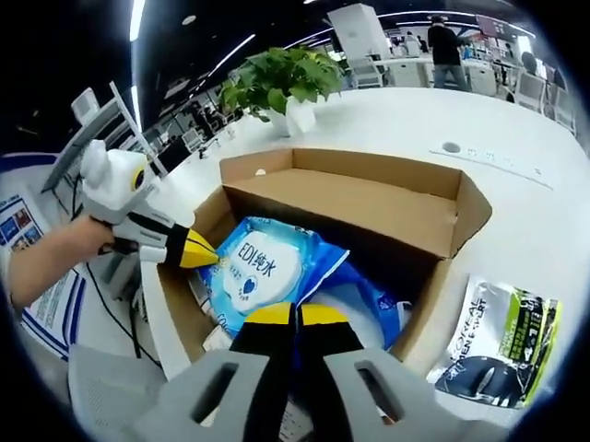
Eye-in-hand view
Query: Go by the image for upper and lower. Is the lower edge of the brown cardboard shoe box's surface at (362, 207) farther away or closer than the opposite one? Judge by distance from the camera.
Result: closer
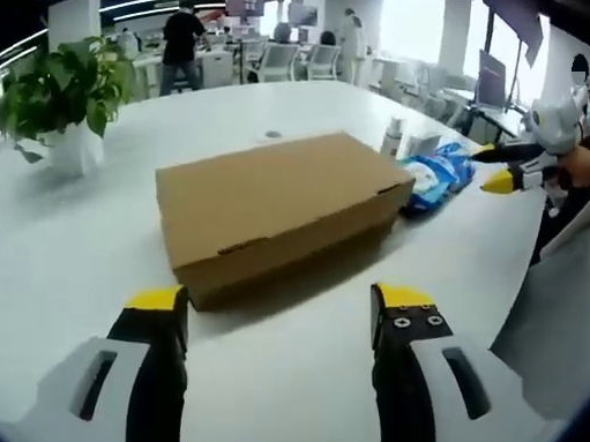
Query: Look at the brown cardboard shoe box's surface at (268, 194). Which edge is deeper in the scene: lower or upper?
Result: upper
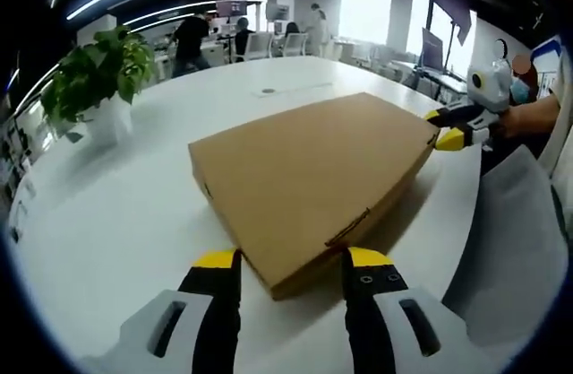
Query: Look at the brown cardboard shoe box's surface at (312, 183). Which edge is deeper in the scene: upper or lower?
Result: upper
